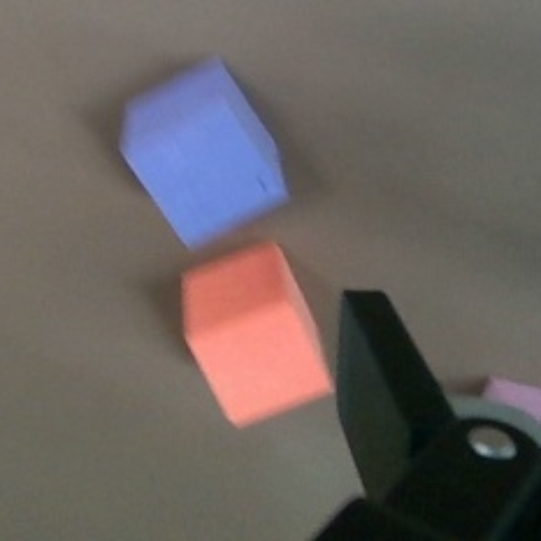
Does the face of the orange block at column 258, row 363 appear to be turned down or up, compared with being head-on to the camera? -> down
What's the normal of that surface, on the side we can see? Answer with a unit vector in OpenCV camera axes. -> [0.14, 0.54, -0.83]
